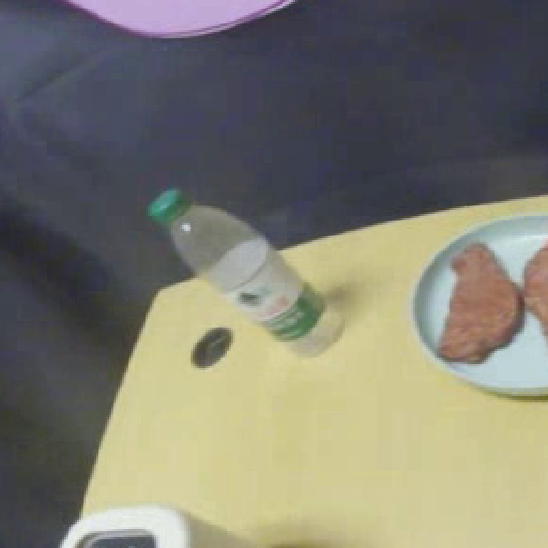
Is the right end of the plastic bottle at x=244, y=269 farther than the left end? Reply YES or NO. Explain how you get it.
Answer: Ends: right x=327, y=345; left x=157, y=197
Axis, left to right (right, down, forward): [0.61, 0.68, 0.41]
Result: YES
